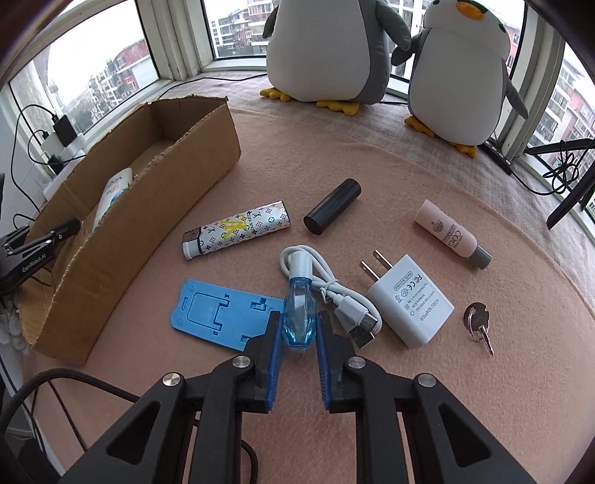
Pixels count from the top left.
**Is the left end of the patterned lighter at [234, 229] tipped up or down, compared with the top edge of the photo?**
Down.

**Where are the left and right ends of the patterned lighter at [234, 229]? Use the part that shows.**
[182, 248] and [287, 212]

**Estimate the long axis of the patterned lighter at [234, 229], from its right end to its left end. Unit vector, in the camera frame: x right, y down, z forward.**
(-0.95, 0.30, -0.11)

